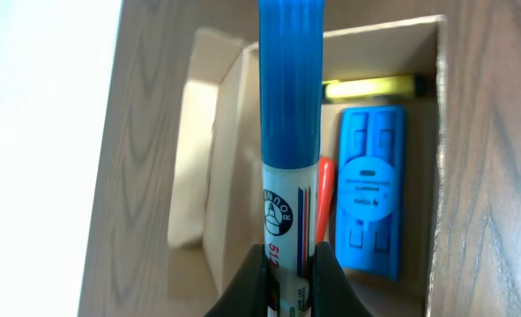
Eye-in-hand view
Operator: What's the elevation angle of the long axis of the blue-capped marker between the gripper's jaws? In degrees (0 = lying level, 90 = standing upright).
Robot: 20 degrees.
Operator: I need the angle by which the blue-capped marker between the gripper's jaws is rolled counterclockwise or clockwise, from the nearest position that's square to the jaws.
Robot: CCW by 1 degree.
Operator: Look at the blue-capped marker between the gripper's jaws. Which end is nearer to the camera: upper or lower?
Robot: Upper.
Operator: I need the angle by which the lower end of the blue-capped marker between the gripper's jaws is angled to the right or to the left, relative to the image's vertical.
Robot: 0 degrees.
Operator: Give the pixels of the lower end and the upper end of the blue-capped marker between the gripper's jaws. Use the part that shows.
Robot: (289, 315) and (287, 0)
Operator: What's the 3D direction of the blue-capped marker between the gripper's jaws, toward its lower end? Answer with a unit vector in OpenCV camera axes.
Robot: [0.03, 0.97, 0.26]
